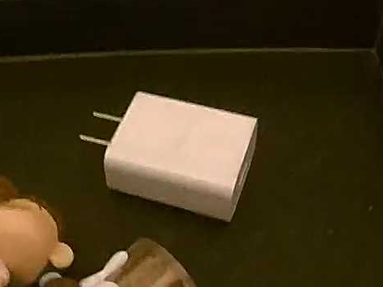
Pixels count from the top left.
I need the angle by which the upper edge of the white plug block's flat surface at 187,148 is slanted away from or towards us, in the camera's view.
40° away
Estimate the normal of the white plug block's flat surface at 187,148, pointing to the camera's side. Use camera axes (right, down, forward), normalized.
[0.00, -0.65, -0.76]
